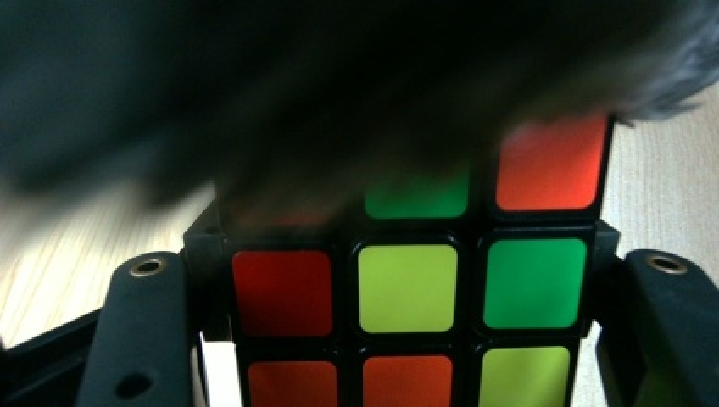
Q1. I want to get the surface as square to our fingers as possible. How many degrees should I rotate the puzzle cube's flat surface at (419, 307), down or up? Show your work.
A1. Normal (right, down, forward): (-0.03, 0.17, -0.99)
Fingers: (0.00, -0.30, 0.95)
Result: turn it down by 8 degrees

